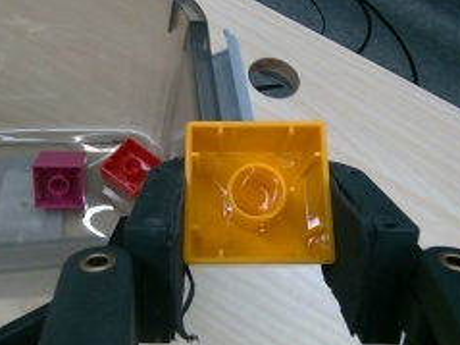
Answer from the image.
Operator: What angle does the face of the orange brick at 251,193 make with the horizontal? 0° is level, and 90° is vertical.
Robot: 13 degrees.
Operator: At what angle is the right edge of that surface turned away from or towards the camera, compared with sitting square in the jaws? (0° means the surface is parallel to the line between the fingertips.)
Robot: 0 degrees.
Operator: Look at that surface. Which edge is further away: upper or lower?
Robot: Upper.
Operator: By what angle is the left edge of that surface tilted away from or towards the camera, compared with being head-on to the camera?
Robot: 5 degrees towards.
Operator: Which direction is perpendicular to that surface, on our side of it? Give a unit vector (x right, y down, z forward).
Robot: (0.04, -0.33, -0.94)
